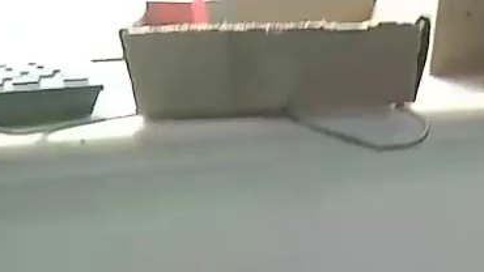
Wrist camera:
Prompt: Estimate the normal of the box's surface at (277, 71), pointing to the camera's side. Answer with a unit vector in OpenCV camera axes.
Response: [-0.11, 0.41, -0.91]

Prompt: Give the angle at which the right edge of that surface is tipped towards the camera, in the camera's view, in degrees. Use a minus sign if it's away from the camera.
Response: 4

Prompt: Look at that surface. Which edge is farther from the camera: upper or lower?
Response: Lower

